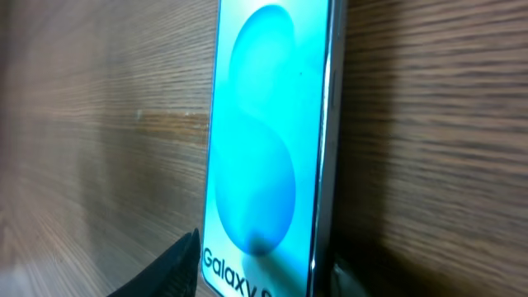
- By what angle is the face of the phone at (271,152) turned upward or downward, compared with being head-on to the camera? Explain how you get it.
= Normal (right, down, forward): (-0.72, -0.03, -0.70)
Result: up by 1°
